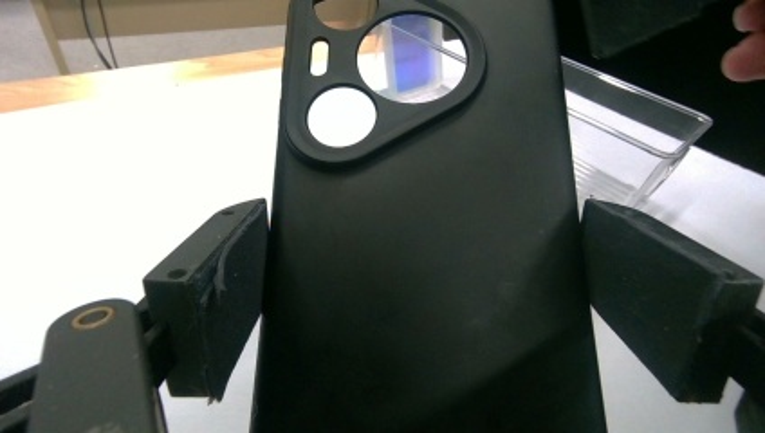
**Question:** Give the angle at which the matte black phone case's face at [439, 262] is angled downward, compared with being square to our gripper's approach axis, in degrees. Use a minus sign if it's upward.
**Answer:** -29

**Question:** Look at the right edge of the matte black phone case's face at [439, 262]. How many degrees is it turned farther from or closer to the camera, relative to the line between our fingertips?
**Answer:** closer to the camera by 3°

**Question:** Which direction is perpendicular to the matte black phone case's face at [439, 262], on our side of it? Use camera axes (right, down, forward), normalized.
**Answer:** (-0.05, -0.21, -0.98)

